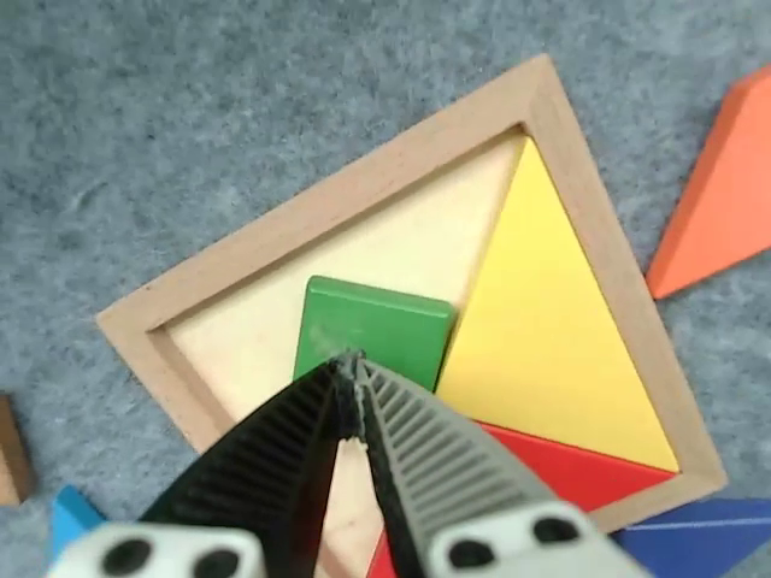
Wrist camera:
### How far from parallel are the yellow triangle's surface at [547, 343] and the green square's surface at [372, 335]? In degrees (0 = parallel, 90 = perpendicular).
2 degrees

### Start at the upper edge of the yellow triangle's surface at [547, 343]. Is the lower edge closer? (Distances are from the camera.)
Nope

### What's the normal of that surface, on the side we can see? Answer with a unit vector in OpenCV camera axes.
(0.00, 0.32, -0.95)

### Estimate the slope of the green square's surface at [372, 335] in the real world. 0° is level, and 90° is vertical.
1 degree

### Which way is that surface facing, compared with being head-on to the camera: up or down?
Down

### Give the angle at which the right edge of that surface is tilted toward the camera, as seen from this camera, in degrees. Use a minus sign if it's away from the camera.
4

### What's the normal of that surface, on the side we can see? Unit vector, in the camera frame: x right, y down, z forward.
(-0.04, 0.33, -0.94)

